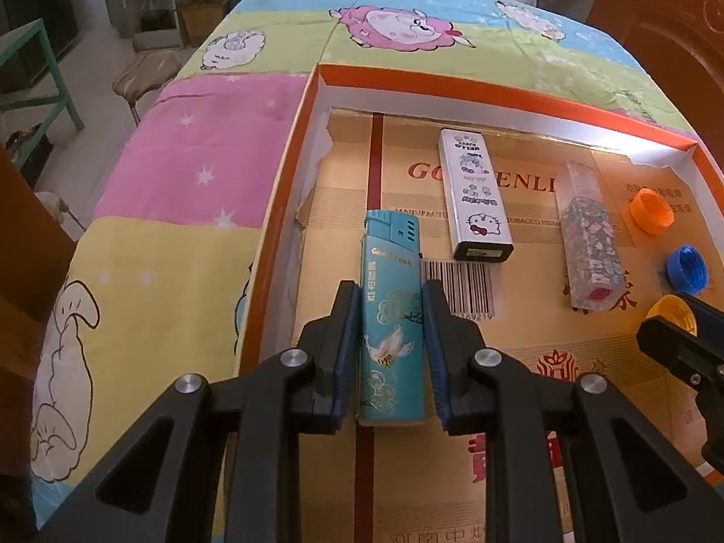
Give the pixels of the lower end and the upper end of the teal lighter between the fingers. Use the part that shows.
(394, 426) and (390, 209)
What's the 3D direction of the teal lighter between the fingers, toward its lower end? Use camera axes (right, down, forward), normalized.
x=-0.03, y=0.91, z=-0.41
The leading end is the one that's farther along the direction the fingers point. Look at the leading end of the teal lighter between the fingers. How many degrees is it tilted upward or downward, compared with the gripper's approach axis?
39° up
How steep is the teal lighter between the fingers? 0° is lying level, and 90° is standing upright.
3°
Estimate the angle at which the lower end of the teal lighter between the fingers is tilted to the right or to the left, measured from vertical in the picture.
1° right
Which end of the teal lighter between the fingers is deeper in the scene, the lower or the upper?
Upper
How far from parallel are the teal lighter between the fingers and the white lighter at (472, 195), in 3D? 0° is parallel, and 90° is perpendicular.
6°
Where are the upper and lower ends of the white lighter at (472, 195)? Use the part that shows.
(458, 125) and (484, 265)
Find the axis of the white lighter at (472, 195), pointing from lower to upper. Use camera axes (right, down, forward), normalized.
x=0.07, y=-0.86, z=0.50
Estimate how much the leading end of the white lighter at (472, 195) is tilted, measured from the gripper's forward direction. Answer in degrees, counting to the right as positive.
1
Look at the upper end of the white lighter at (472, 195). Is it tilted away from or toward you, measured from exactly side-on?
Away
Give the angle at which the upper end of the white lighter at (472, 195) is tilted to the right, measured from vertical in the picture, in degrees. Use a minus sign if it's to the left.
-10
